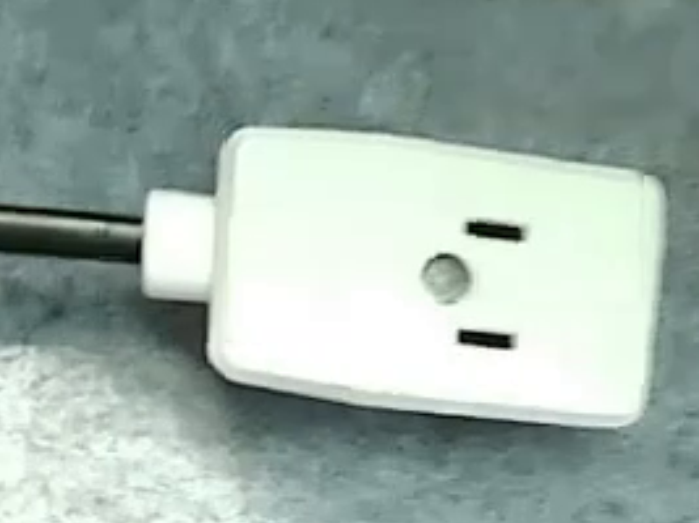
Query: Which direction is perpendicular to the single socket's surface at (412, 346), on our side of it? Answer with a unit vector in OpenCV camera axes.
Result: [0.07, -0.03, -1.00]
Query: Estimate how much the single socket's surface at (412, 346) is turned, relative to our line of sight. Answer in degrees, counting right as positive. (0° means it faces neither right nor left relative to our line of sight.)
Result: 7
